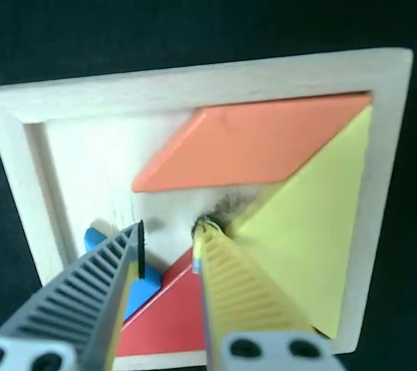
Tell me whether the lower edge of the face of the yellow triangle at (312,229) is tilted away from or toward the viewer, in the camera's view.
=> away
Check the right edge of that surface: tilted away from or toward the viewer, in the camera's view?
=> away
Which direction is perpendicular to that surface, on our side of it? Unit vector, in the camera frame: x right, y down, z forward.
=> [0.11, 0.46, -0.88]
